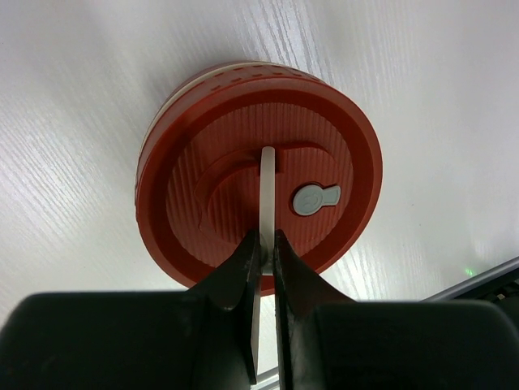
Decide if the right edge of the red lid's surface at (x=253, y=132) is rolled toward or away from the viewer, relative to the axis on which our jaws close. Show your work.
Normal (right, down, forward): [0.22, 0.45, -0.86]
Line between the fingertips: [1.00, 0.00, -0.03]
Result: away from the viewer
